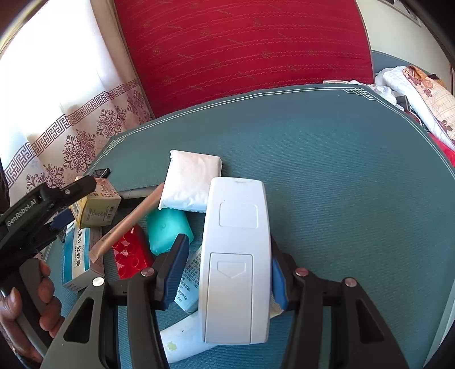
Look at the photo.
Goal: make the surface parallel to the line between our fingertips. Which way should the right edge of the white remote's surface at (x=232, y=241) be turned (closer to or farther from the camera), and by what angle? turn it 2 deg farther from the camera
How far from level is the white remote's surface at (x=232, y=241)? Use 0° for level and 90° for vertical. 13 deg
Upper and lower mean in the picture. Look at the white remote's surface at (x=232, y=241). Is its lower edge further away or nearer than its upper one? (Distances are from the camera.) nearer
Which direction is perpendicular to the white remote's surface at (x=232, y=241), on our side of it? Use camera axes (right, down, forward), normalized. (-0.02, -0.71, -0.71)
